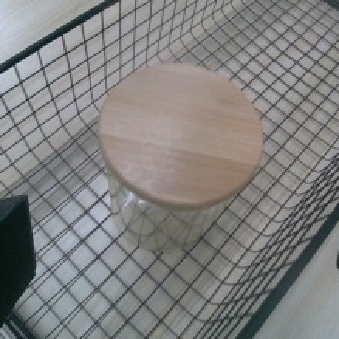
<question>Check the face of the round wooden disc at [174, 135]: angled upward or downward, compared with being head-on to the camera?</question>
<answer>Up</answer>
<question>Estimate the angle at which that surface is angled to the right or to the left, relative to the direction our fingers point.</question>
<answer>6° right</answer>
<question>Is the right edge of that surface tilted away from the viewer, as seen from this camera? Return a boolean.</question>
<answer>True</answer>
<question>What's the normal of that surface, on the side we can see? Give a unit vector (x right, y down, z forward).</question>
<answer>(0.12, -0.43, -0.90)</answer>
